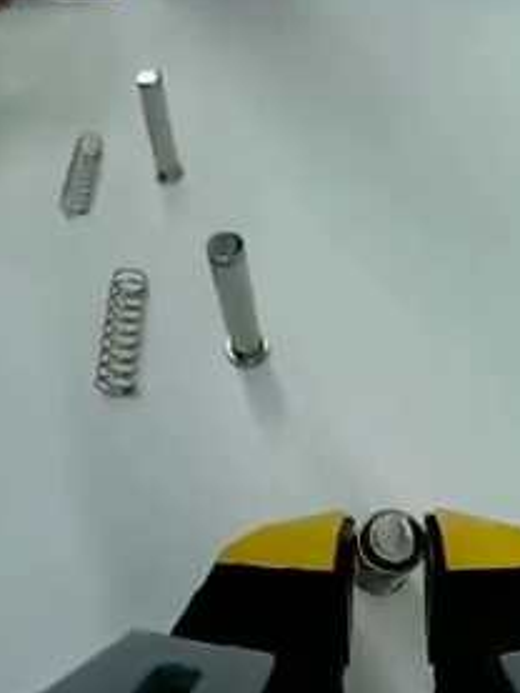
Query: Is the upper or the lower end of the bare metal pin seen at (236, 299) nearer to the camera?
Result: Upper.
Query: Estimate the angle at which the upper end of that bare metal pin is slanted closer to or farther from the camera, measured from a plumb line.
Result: 1 deg farther.
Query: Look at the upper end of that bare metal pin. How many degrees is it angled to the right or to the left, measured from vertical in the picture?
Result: 13 deg left.
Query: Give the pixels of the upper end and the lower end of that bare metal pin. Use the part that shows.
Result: (221, 232) and (252, 366)
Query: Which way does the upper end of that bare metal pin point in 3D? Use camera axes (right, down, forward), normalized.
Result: (-0.11, -0.55, -0.83)
